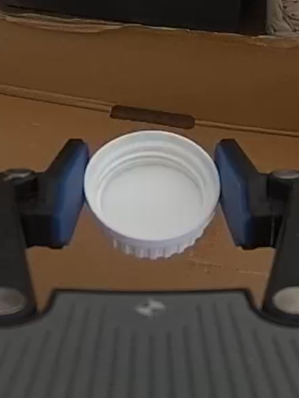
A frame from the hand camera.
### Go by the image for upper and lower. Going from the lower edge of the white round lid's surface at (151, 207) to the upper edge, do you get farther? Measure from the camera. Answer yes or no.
yes

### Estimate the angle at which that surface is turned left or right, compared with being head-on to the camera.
2° left

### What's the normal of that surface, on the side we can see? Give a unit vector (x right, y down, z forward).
[-0.03, -0.58, -0.82]

